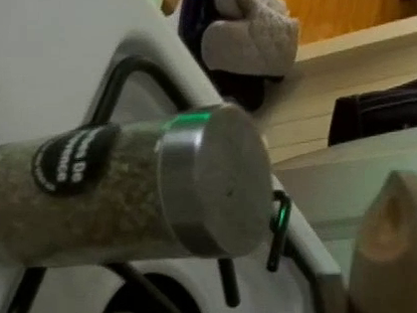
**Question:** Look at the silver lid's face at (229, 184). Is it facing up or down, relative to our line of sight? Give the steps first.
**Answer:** Normal (right, down, forward): (0.82, -0.13, -0.56)
Result: up

